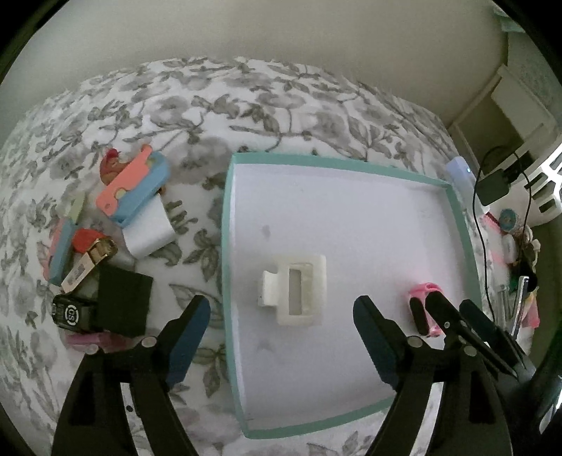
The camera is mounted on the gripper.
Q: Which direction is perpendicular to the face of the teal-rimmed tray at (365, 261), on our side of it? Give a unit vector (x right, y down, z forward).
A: [0.17, -0.38, -0.91]
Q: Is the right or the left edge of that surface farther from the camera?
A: right
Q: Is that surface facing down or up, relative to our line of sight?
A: up
